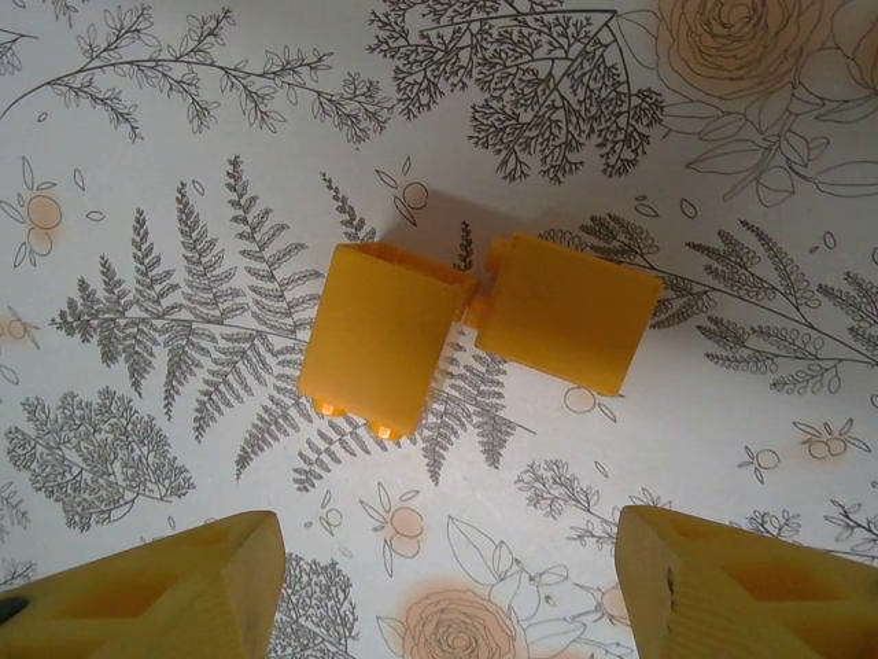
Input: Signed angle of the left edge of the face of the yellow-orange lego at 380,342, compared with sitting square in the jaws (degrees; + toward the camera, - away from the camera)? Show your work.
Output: Normal (right, down, forward): [-0.20, 0.17, -0.96]
Line between the fingertips: [1.00, -0.02, -0.01]
Result: -12
